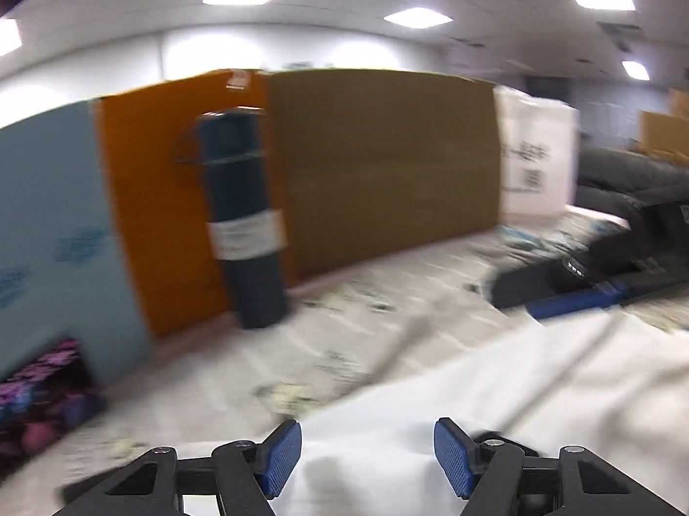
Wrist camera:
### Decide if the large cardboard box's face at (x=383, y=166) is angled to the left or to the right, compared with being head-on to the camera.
To the right.

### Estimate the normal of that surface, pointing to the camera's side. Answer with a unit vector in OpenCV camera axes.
(0.45, 0.22, -0.86)

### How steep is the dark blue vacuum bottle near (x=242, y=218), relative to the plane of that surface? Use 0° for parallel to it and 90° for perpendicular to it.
0 deg.

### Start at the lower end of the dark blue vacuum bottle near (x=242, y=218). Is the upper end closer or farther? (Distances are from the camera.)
Closer.

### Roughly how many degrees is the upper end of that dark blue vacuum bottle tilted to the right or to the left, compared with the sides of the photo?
11 deg to the left.

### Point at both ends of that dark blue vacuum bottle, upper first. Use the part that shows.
(x=225, y=109) and (x=266, y=326)

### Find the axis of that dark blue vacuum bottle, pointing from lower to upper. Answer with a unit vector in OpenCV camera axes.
(-0.12, -0.95, -0.30)

